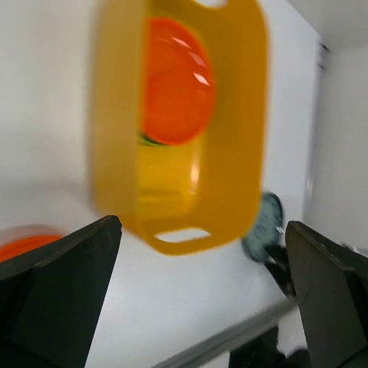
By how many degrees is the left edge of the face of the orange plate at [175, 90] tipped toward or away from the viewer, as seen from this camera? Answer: Toward by 33°.
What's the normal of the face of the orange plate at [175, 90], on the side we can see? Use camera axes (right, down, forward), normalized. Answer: x=0.55, y=0.07, z=-0.83
